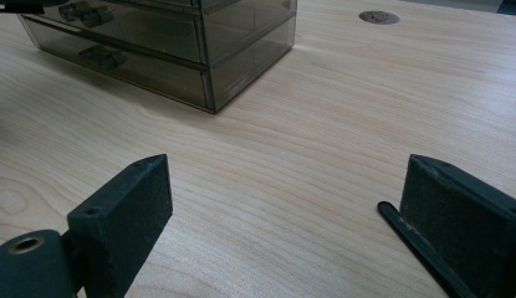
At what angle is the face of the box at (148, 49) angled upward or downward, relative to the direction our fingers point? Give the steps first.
Normal (right, down, forward): (-0.52, 0.57, -0.64)
Fingers: (0.01, -0.31, 0.95)
Result: 23° downward
